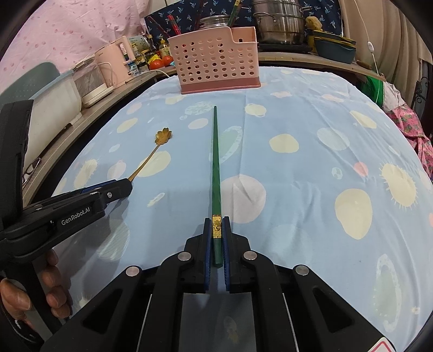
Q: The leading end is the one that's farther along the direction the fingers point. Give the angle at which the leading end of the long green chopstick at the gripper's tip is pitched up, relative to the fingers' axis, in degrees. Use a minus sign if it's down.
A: 33
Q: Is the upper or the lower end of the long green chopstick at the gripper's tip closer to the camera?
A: lower
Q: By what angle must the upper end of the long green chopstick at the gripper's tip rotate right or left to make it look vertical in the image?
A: turn it 1° right
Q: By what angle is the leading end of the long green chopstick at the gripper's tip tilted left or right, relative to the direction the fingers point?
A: 1° left
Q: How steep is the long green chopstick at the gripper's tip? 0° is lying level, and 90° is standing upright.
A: 2°
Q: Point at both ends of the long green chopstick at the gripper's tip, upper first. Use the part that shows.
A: (214, 106) and (217, 267)
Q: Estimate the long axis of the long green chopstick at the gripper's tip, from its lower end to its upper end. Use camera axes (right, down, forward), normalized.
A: x=-0.01, y=-0.72, z=0.70
